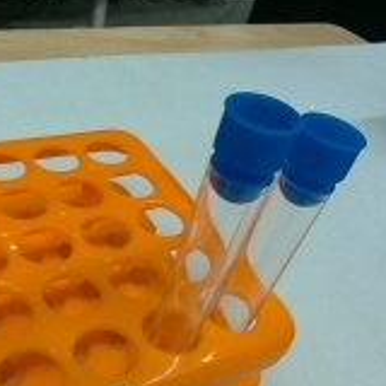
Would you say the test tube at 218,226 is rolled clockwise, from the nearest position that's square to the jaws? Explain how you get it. Ends: lower 166,350; upper 273,98
Axis, upper to lower (right, down, forward): [-0.24, 0.71, 0.66]
Fingers: [-0.11, -0.24, 0.97]
Result: Yes
